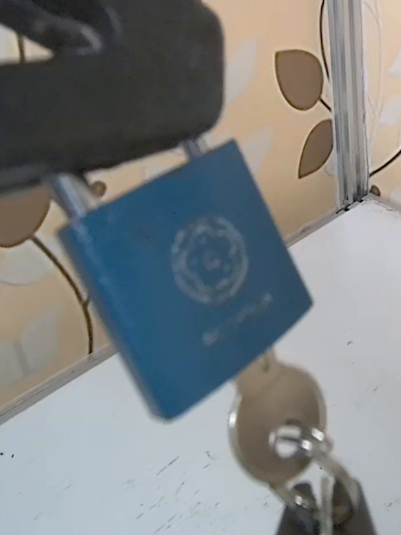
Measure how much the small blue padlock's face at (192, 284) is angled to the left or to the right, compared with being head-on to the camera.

right by 20 degrees

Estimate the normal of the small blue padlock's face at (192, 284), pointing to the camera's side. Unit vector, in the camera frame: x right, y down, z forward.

[0.36, -0.06, -0.93]

